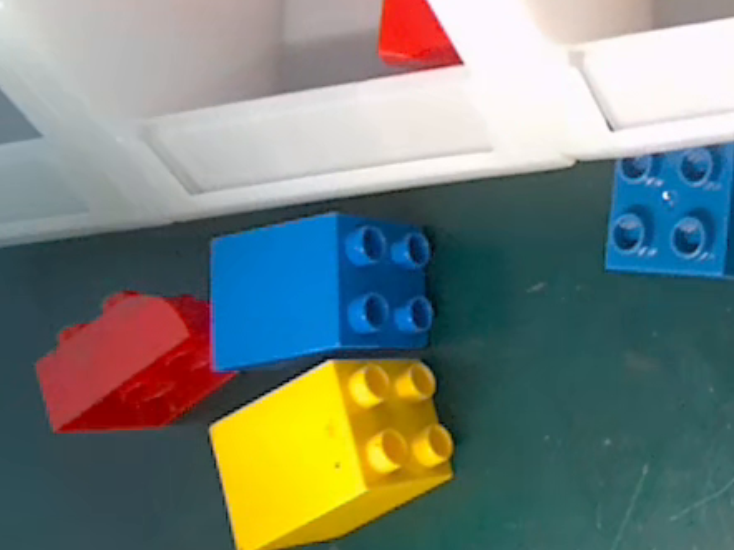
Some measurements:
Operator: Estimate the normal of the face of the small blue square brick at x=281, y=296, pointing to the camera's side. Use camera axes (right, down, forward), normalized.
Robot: x=-0.66, y=-0.09, z=-0.75
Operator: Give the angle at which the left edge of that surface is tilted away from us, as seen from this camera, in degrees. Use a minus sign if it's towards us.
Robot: 45
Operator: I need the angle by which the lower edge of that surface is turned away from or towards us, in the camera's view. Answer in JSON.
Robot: {"direction": "towards", "degrees": 6}
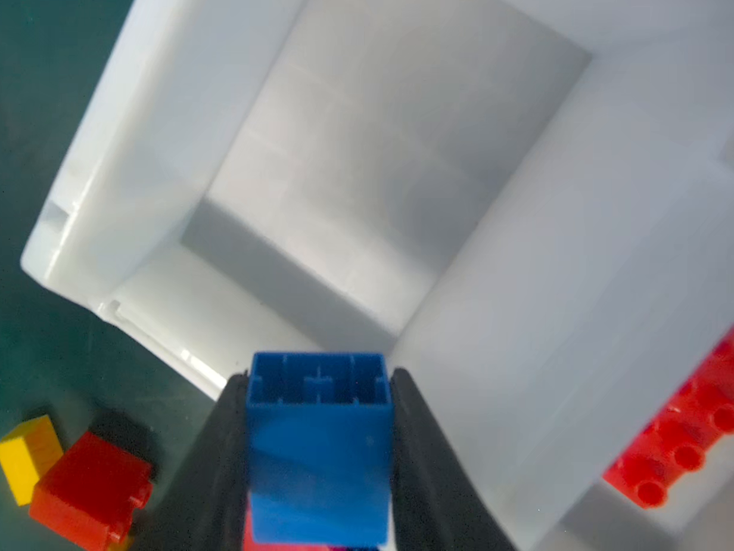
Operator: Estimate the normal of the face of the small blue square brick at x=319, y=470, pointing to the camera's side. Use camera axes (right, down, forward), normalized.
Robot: x=0.13, y=0.36, z=-0.92
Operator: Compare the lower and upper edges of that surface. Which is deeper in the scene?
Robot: lower
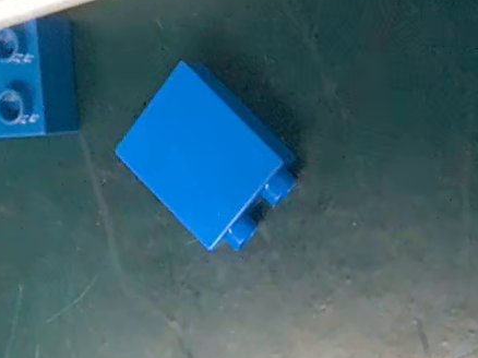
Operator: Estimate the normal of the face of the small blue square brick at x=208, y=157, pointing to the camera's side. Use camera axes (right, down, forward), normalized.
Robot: x=-0.29, y=0.06, z=-0.96
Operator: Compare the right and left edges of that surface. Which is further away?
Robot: left
